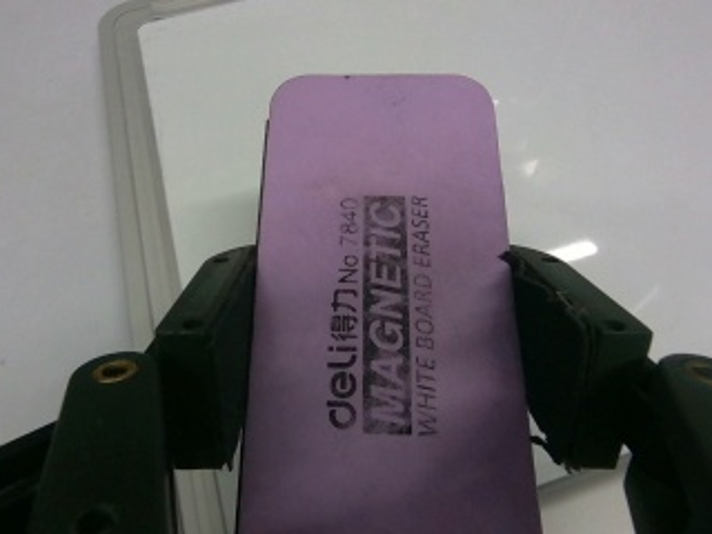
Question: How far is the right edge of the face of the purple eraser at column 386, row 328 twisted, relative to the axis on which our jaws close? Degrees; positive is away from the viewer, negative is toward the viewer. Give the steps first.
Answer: Normal (right, down, forward): x=0.02, y=-0.35, z=-0.94
Line between the fingertips: x=1.00, y=0.00, z=0.05
Result: -1

